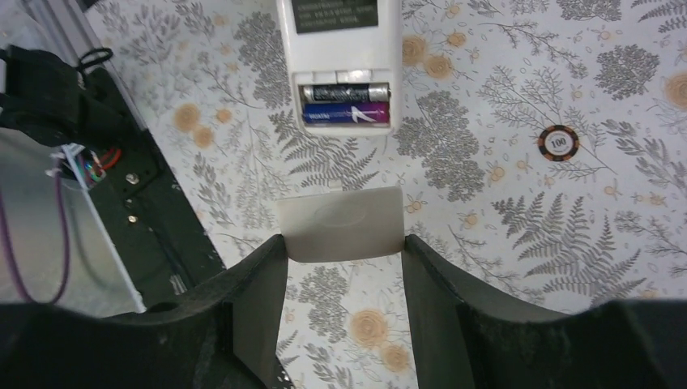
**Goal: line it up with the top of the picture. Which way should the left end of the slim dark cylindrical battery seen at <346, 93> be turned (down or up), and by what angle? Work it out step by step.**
Ends: left <303, 95>; right <389, 91>
Result: Turn it 2 degrees up.

